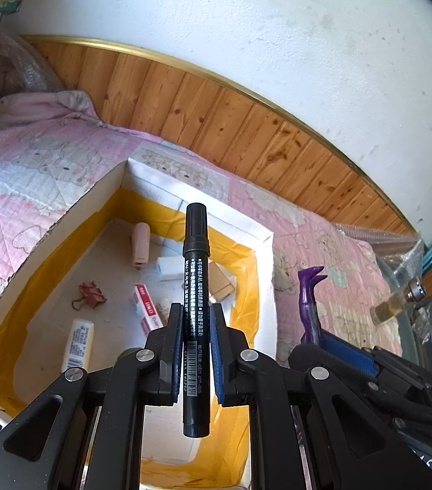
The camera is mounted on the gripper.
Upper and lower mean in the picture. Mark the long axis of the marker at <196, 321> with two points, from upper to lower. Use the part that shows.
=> <195, 202> and <196, 438>
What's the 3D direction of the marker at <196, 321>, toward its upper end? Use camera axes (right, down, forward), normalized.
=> [-0.04, -0.90, 0.43]
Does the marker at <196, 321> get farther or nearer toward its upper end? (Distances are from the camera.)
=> Farther
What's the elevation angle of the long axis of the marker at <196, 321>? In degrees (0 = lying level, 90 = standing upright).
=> 13 deg
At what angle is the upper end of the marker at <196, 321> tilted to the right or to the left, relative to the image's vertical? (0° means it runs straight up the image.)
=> 0 deg
